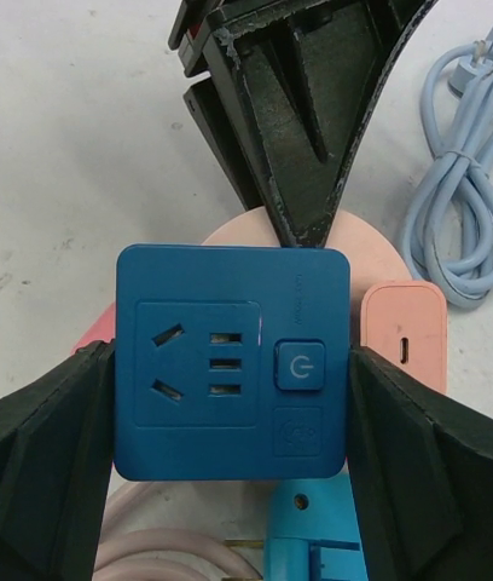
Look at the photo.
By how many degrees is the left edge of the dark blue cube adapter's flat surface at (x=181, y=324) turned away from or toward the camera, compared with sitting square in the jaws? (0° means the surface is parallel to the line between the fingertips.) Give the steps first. Normal (right, down, forward): [0.11, -0.07, -0.99]
Line between the fingertips: [1.00, 0.00, 0.02]
Result: toward the camera by 5°
